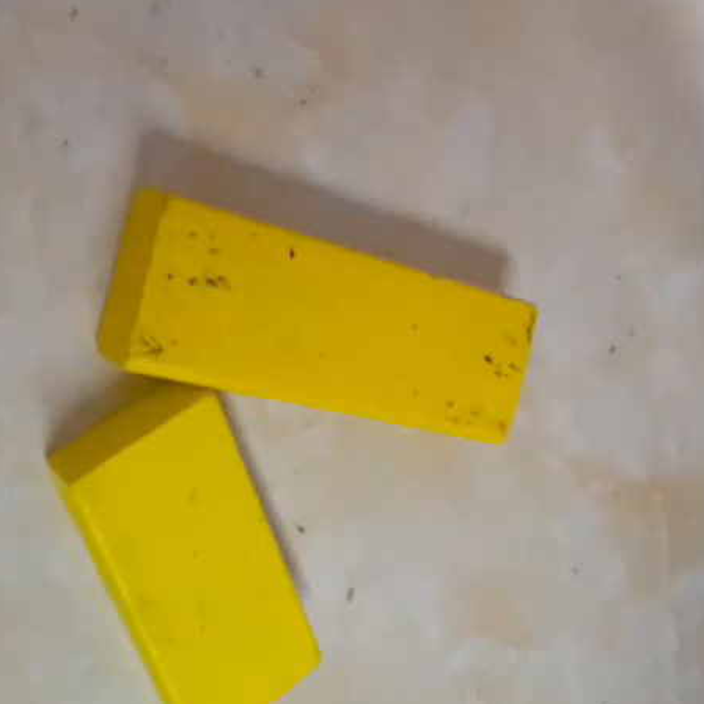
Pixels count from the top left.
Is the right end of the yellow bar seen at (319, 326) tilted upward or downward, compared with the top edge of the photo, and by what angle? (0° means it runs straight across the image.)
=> 17° downward.
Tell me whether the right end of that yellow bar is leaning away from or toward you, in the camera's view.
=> Away from me.
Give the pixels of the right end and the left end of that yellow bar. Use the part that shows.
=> (521, 388) and (117, 263)
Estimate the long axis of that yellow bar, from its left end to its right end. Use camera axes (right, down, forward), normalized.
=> (0.79, 0.22, 0.57)
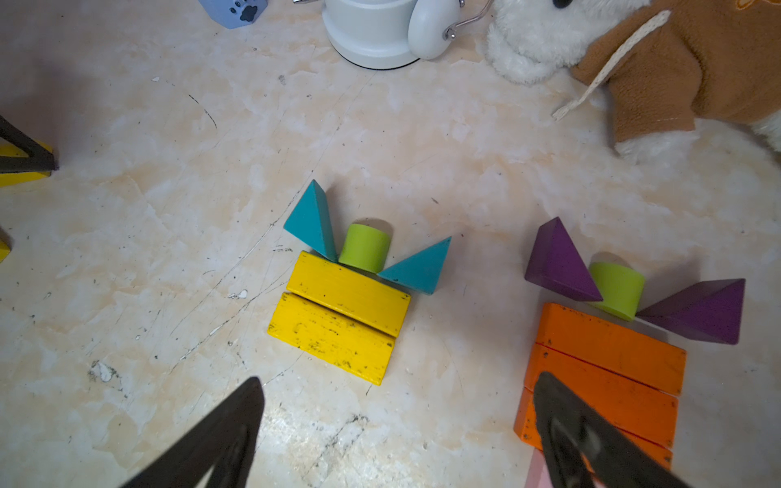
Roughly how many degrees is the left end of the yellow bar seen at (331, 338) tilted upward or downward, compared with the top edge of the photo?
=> 26° upward.
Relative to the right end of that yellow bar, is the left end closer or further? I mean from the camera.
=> Further.
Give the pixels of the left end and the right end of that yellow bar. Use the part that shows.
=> (274, 310) and (387, 365)
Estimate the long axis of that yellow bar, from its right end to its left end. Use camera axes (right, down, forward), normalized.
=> (-0.92, -0.37, 0.13)
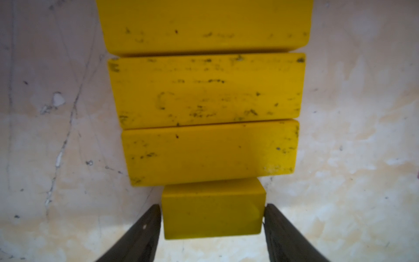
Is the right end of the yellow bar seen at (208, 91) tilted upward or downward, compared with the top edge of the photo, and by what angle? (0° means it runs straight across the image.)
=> 2° upward.
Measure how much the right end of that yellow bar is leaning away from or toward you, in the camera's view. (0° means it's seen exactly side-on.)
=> 5° away from me.
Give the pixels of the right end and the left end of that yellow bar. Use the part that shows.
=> (302, 89) and (113, 94)
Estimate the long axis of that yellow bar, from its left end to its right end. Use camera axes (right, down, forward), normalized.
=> (1.00, -0.05, 0.06)
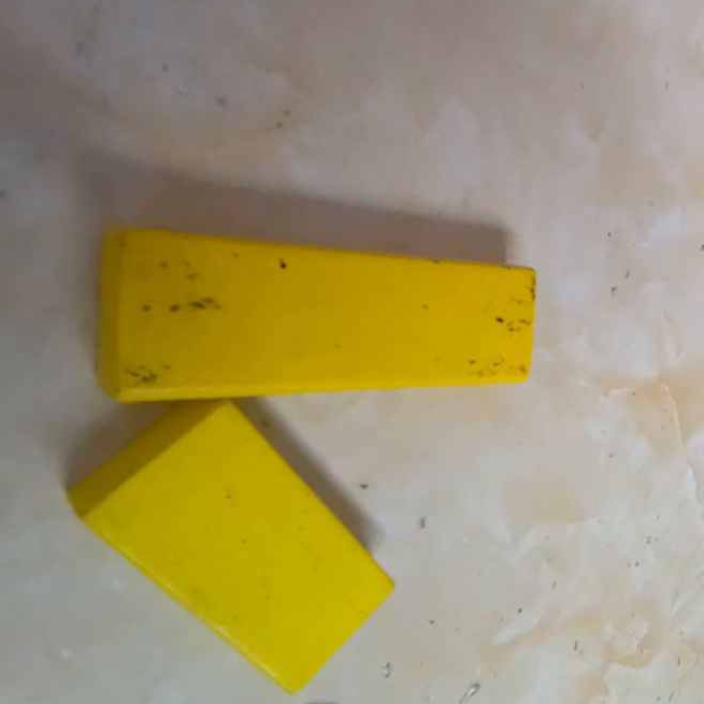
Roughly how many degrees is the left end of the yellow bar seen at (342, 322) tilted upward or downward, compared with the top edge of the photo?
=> 1° upward.
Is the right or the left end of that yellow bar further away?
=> The right end.
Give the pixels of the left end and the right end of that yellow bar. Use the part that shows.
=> (99, 316) and (534, 327)
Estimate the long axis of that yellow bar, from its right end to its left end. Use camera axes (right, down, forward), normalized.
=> (-0.92, 0.00, -0.40)
